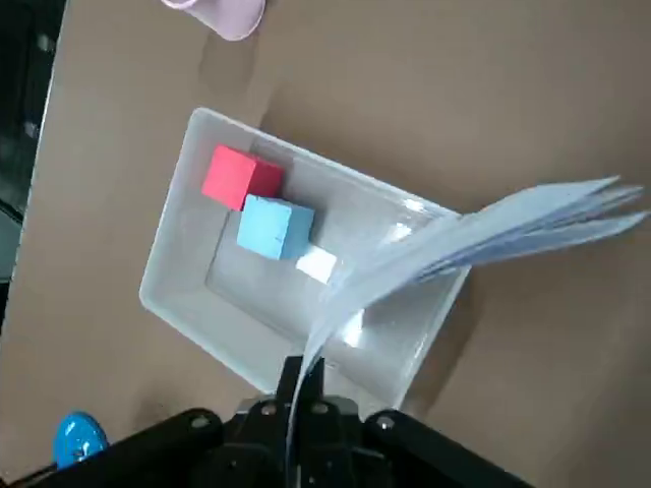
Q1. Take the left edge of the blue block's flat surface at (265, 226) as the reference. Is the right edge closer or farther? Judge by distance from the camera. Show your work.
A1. Normal (right, down, forward): (-0.40, 0.02, -0.92)
Result: Closer

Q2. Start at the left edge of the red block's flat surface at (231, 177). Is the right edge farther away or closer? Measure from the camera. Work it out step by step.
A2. Normal (right, down, forward): (-0.42, 0.05, -0.90)
Result: Closer

